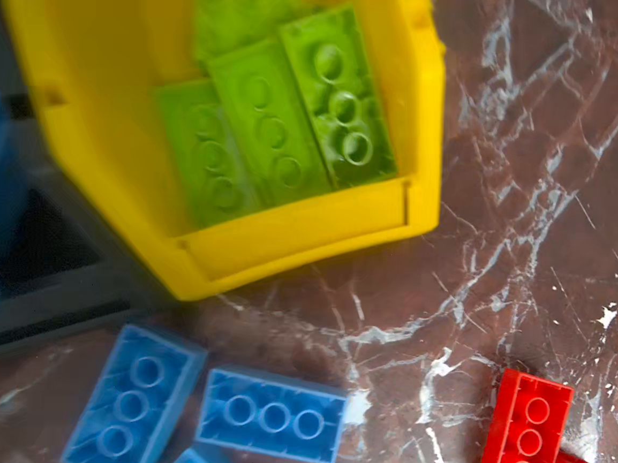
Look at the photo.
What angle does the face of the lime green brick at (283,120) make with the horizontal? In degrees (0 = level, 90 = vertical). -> 20°
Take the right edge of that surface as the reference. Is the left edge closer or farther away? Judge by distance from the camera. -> farther away
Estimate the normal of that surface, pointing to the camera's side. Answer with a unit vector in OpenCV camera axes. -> (-0.20, 0.14, -0.97)
